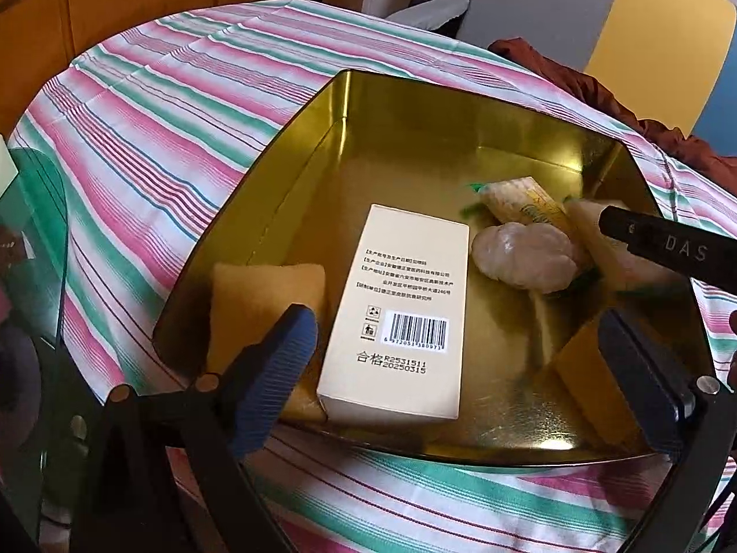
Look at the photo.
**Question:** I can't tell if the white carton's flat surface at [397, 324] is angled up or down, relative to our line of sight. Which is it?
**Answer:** Up

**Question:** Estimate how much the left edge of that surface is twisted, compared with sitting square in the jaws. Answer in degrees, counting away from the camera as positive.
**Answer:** -12

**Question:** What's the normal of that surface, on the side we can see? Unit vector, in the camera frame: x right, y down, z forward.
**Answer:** [0.04, -0.57, -0.82]

